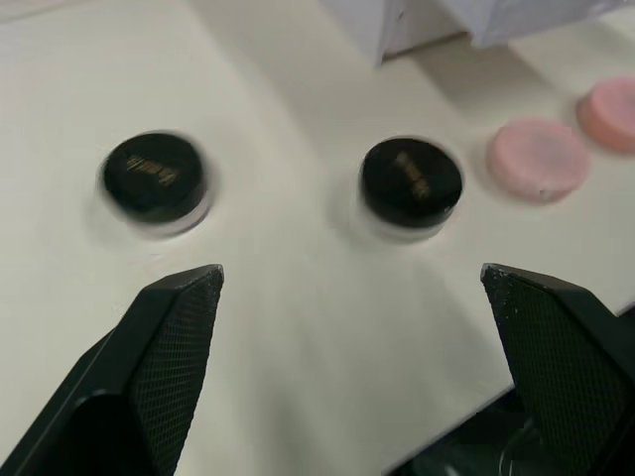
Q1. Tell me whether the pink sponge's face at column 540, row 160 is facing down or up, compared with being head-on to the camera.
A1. Up

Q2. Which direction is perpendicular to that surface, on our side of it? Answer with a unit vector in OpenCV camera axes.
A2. (-0.02, -0.39, -0.92)

